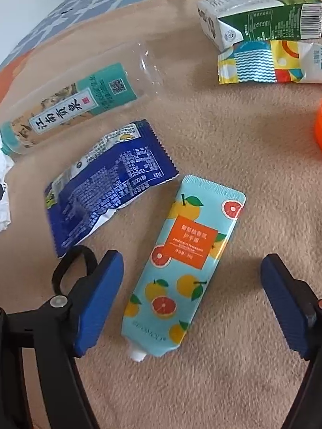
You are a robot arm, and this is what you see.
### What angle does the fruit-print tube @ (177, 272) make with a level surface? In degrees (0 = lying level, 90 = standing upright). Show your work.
Ends: lower (138, 361); upper (215, 181)
Axis, upper to lower (right, down, forward): (-0.41, 0.90, -0.16)
Up: (-0.35, -0.30, -0.89)
Result: 1°.

